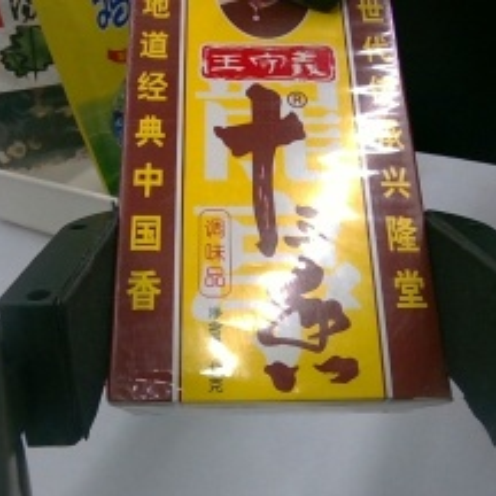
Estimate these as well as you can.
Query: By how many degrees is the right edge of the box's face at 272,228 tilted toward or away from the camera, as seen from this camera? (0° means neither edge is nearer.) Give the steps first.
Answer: Normal (right, down, forward): x=0.07, y=-0.38, z=-0.92
Result: 7° away.
